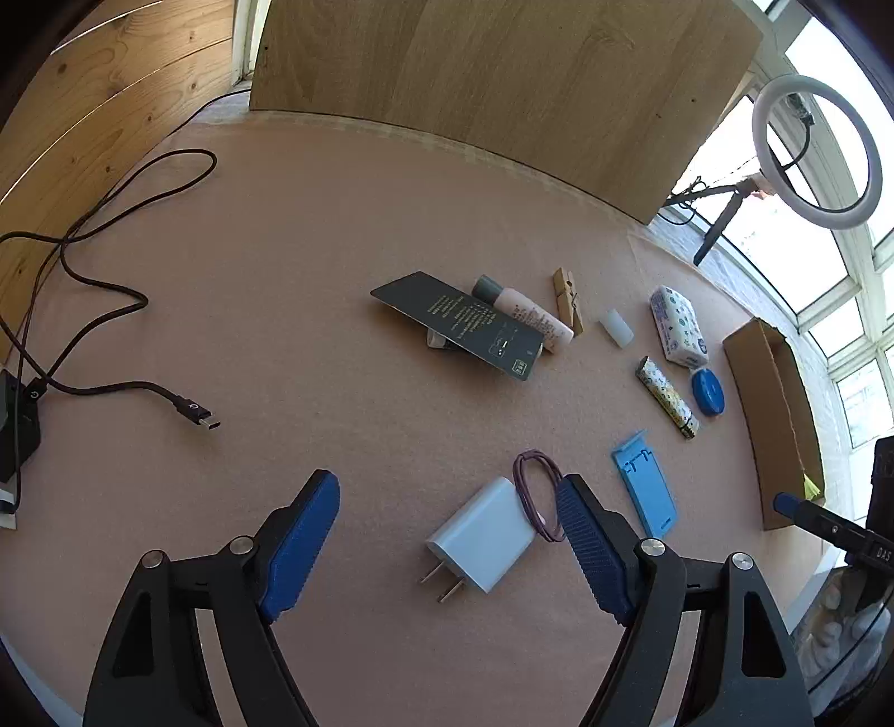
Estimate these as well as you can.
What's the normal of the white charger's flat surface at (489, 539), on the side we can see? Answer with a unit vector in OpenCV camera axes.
(0.33, -0.43, -0.84)
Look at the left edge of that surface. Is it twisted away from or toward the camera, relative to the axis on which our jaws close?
toward the camera
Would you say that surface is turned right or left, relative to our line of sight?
right
